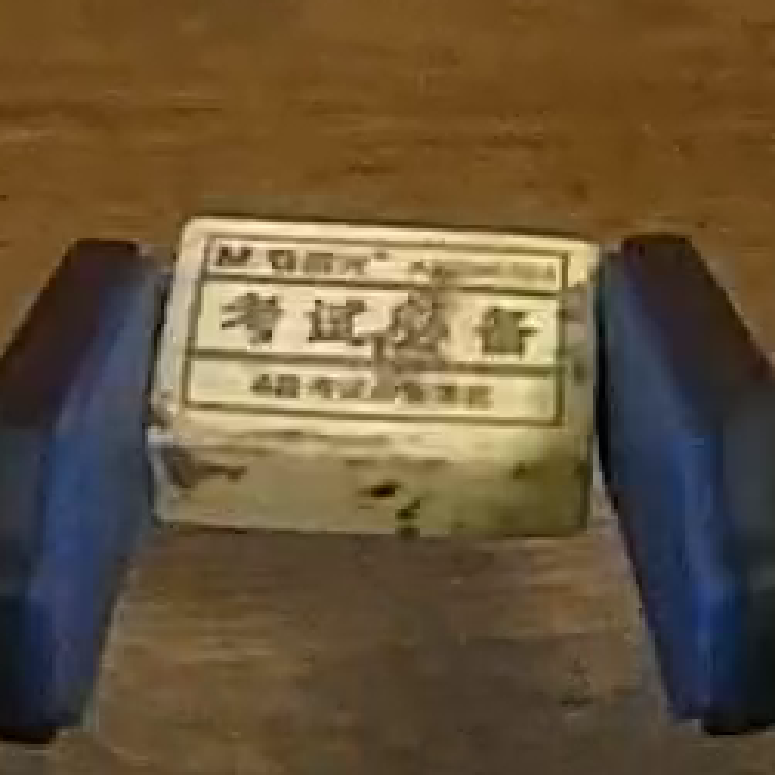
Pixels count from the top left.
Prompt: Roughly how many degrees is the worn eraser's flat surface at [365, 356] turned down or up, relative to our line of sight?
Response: up by 42°

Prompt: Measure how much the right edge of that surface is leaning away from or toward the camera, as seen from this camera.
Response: toward by 2°

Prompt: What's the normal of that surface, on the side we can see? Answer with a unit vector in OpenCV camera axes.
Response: (-0.02, -0.67, -0.75)

